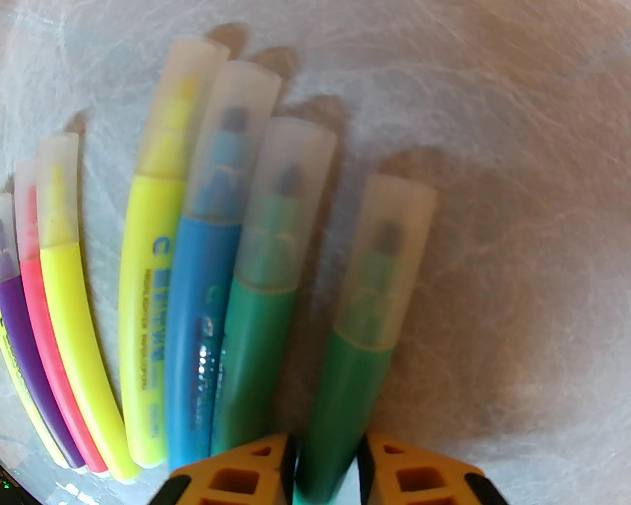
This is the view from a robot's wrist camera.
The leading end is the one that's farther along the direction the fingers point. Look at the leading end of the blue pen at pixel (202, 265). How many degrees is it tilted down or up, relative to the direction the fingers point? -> 70° up.
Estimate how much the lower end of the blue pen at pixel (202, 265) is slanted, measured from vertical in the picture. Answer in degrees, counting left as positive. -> 9
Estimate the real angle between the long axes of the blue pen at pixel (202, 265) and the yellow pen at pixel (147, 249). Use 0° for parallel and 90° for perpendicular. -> 3°.
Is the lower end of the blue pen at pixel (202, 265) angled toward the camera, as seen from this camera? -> No.
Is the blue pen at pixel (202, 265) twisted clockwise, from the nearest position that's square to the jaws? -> Yes.
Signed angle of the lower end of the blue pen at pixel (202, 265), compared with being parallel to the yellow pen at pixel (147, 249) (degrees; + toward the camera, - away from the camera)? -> 3
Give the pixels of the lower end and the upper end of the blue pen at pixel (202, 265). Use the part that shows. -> (186, 471) and (253, 63)
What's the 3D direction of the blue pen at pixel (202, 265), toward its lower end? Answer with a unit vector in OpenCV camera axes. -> x=-0.22, y=0.97, z=0.08
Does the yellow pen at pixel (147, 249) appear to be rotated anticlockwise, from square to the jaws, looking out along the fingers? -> No.
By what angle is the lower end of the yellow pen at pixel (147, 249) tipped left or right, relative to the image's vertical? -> 7° left.
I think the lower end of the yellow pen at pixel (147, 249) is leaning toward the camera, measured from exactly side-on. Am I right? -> No.
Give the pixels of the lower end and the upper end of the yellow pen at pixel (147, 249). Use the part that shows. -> (148, 467) and (202, 38)
